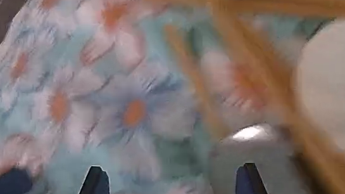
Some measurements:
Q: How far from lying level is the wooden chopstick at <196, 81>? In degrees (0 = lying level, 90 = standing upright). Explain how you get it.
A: Ends: lower <223, 138>; upper <168, 23>
Axis, upper to lower (right, down, forward): (0.30, 0.74, -0.60)
Up: (-0.51, -0.42, -0.75)
Result: 1 degree
